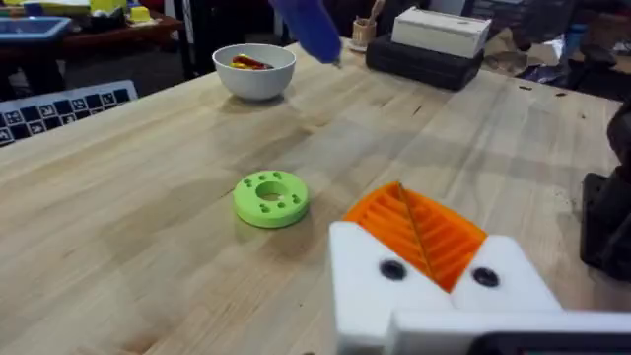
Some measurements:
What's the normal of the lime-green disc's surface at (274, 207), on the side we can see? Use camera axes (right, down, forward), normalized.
x=0.06, y=-0.80, z=-0.60
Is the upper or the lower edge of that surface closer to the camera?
Lower
